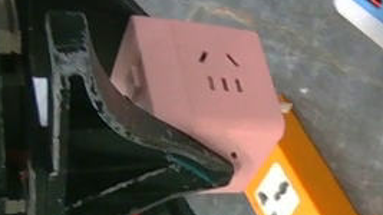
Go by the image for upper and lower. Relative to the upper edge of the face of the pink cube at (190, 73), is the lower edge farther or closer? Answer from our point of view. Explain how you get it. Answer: Normal (right, down, forward): (0.27, -0.59, -0.76)
Result: Closer.
